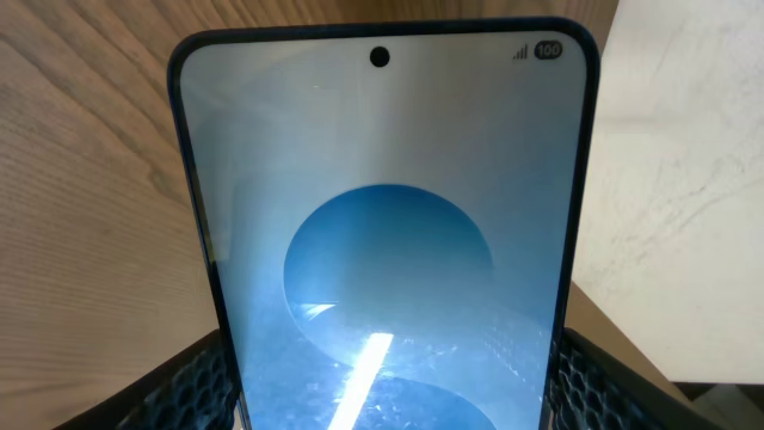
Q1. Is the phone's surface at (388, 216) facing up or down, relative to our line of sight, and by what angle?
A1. 19° down

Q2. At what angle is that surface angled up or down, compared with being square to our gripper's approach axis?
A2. 7° up

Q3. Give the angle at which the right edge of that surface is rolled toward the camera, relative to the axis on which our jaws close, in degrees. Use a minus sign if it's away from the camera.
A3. 4

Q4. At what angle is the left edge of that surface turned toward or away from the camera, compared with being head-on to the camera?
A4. 3° away

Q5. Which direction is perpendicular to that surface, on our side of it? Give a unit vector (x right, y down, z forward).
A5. x=-0.07, y=0.33, z=-0.94

